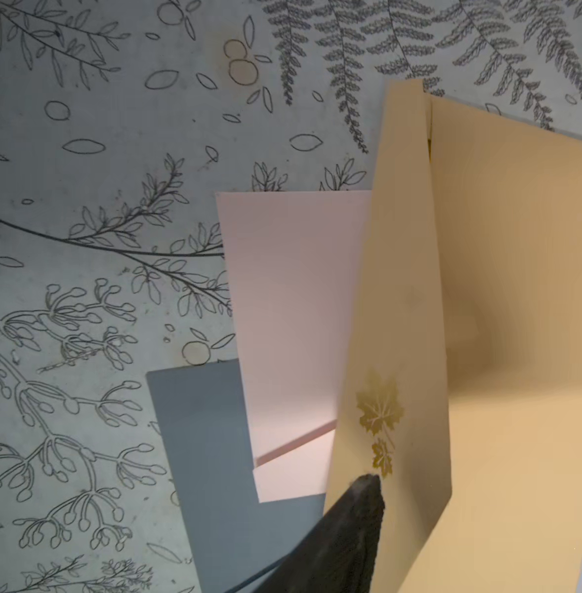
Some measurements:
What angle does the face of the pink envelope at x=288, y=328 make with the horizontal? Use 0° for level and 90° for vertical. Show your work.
Normal (right, down, forward): x=-0.31, y=0.13, z=-0.94
Up: x=-0.33, y=0.16, z=-0.93
Result: 2 degrees
